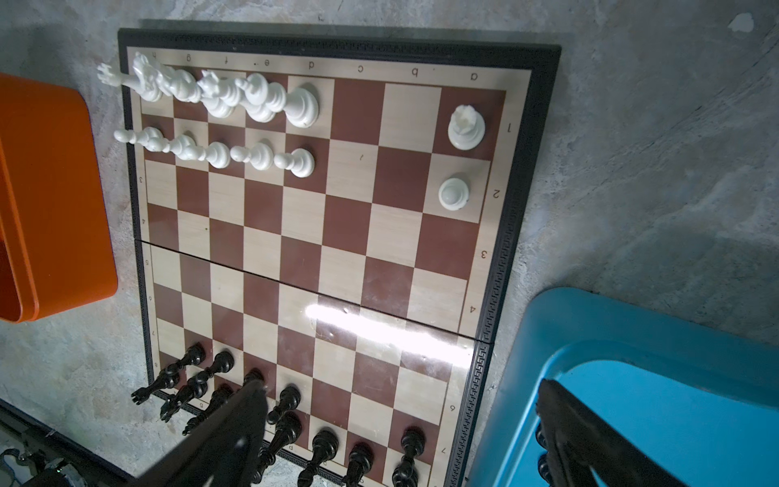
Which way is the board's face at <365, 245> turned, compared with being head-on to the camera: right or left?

Left

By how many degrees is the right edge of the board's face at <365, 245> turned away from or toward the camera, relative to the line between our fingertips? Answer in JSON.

{"direction": "toward", "degrees": 17}

